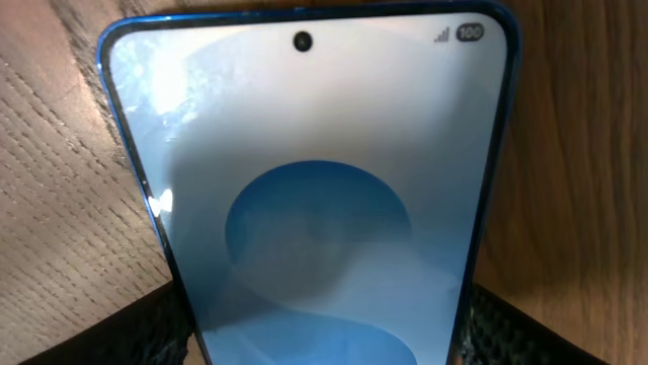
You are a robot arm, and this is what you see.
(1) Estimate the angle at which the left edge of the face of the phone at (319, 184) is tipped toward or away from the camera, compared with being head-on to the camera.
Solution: Away by 1°
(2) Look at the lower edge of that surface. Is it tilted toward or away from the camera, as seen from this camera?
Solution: Away
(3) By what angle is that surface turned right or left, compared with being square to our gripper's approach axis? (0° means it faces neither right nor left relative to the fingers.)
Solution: 0°
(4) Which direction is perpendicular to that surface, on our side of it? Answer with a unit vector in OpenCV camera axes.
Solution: x=-0.01, y=0.43, z=-0.90
